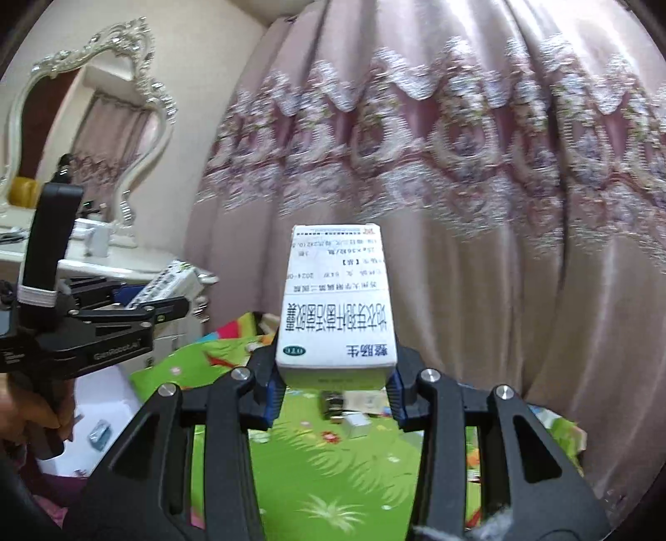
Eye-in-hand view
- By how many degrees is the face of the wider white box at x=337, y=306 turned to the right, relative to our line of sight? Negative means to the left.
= -2
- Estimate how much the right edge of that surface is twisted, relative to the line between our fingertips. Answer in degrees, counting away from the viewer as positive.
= -2
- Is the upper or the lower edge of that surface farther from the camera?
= The upper edge.
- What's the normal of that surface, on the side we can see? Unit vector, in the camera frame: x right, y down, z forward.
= [-0.05, -0.64, -0.77]
